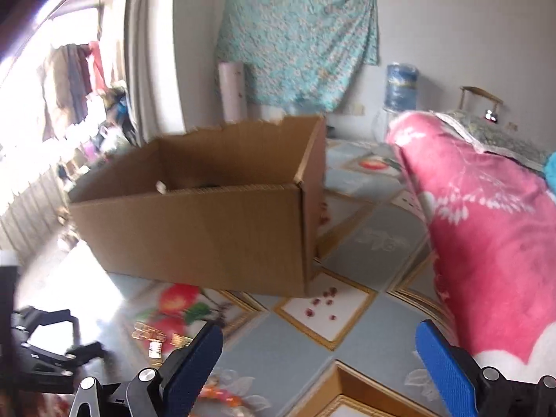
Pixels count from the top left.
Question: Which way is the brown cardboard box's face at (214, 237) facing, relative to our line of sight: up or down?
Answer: Down.

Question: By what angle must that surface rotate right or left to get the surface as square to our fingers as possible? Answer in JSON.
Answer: {"turn": "right", "degrees": 6}

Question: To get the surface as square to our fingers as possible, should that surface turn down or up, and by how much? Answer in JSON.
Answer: {"turn": "up", "degrees": 33}

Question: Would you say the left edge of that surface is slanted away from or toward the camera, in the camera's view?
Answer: Away.

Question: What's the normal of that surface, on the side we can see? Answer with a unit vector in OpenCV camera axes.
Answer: (-0.22, 0.59, -0.78)

